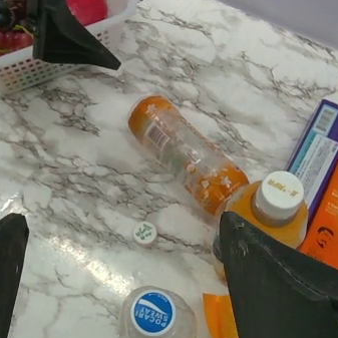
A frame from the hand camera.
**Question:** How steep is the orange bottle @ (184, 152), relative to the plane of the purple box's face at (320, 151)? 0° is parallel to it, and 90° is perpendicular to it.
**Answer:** 4°

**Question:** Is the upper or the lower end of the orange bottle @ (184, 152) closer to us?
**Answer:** lower

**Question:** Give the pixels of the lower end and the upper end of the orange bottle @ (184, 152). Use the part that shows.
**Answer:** (232, 201) and (137, 104)

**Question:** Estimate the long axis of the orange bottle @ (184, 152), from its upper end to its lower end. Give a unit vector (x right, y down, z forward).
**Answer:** x=0.61, y=0.67, z=-0.42

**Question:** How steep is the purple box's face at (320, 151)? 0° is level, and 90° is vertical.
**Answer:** 0°

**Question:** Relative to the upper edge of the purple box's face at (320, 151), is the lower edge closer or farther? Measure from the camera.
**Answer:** closer

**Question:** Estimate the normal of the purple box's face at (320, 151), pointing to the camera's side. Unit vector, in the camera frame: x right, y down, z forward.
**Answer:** x=0.00, y=-0.46, z=-0.89

